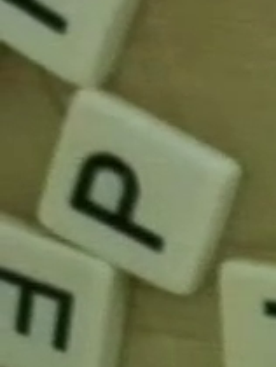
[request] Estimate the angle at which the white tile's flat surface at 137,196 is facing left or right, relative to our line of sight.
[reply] Left by 35 degrees.
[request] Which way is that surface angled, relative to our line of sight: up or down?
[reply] Down.
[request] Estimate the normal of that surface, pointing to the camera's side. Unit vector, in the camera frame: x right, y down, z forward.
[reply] (-0.57, 0.12, -0.81)
